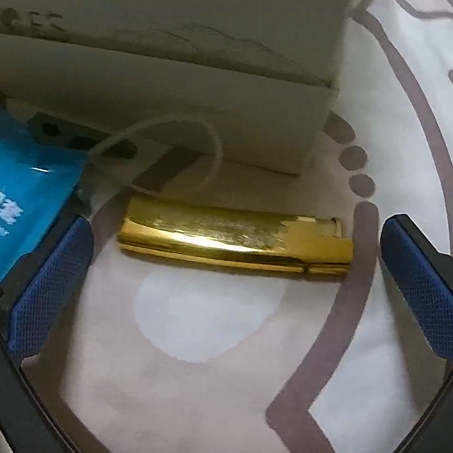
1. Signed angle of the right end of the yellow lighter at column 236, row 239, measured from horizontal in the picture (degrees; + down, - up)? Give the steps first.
Ends: right column 352, row 248; left column 120, row 220
Result: 7
